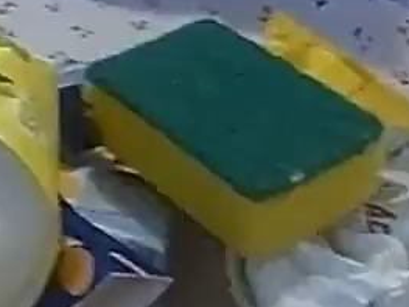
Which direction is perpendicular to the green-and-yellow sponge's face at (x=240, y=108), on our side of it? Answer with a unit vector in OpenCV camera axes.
x=0.04, y=-0.79, z=-0.61

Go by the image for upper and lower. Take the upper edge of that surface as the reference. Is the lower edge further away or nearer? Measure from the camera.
nearer

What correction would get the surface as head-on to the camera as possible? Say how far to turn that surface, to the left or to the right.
turn it left by 6°

